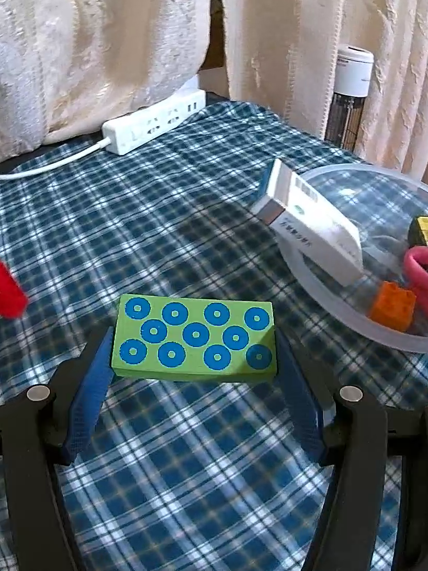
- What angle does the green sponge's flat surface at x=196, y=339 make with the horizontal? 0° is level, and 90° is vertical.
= 13 degrees
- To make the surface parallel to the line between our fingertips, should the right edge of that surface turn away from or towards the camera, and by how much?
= turn it towards the camera by 4 degrees
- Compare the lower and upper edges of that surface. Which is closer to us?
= lower
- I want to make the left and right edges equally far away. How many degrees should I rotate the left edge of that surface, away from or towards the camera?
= turn it away from the camera by 5 degrees
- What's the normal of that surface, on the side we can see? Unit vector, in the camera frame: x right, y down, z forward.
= x=0.13, y=-0.45, z=-0.88
